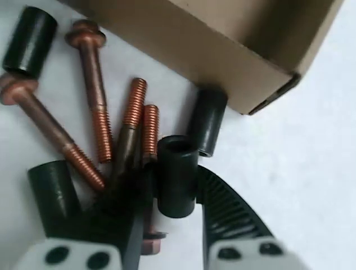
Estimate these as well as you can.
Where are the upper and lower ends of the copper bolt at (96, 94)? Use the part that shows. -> (82, 19) and (107, 162)
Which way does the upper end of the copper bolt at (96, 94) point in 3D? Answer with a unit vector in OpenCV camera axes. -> x=-0.19, y=-0.98, z=0.05
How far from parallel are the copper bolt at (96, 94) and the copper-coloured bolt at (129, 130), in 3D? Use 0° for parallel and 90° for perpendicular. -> 23 deg.
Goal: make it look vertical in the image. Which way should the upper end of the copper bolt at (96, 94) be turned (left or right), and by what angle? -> Turn it 10 deg right.
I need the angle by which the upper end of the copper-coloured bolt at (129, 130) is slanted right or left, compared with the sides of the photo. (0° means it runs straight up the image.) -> 12 deg right.
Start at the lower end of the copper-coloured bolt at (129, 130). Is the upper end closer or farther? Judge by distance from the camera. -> Farther.
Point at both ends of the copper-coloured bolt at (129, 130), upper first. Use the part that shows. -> (140, 78) and (118, 183)
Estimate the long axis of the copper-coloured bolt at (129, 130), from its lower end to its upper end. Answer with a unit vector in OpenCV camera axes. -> x=0.14, y=-0.95, z=0.28
